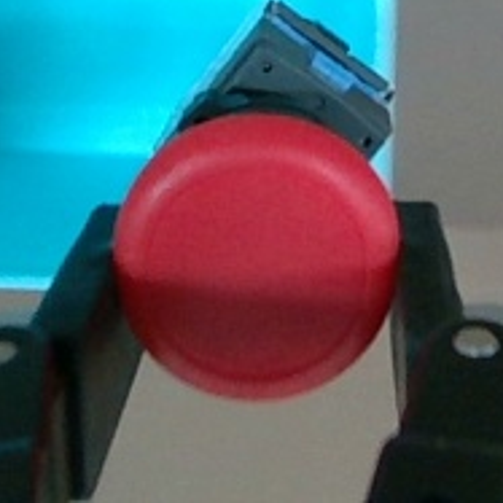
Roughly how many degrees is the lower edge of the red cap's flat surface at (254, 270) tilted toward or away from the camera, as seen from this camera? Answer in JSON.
{"direction": "away", "degrees": 24}
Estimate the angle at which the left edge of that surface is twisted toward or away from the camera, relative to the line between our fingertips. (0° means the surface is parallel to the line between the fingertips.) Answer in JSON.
{"direction": "none", "degrees": 0}
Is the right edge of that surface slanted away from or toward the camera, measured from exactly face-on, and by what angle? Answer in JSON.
{"direction": "toward", "degrees": 4}
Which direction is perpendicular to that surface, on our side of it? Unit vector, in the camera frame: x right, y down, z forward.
x=-0.07, y=0.39, z=-0.92
